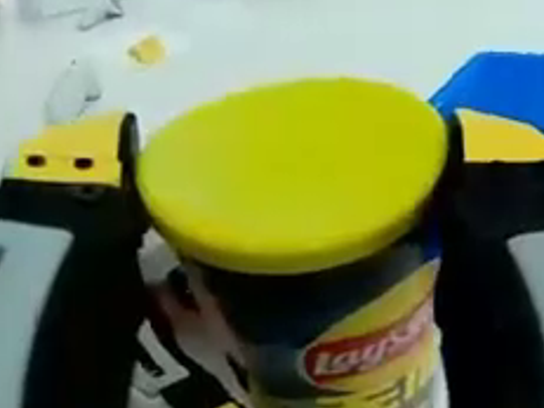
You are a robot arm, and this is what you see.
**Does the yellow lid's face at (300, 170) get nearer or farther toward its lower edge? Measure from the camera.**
Nearer.

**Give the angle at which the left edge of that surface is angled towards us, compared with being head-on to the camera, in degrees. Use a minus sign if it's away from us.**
-5

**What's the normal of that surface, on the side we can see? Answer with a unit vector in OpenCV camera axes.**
(-0.09, -0.70, -0.71)

